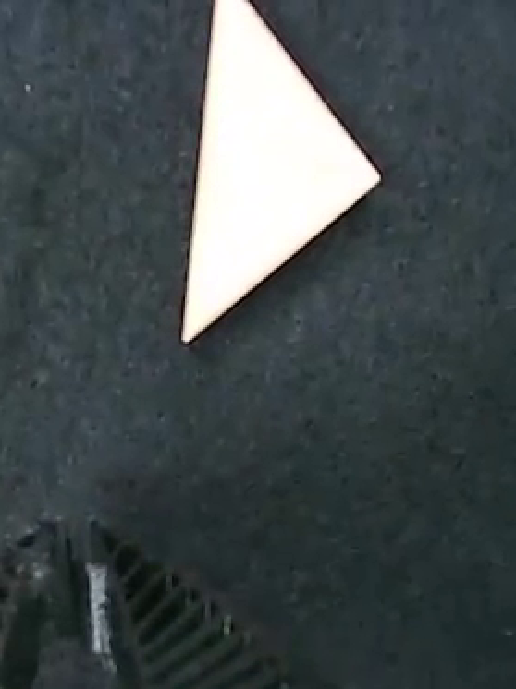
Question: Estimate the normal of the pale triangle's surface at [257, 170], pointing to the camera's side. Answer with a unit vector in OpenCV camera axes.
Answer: (0.16, 0.10, -0.98)

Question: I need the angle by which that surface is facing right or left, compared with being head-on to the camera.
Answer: 9 degrees right

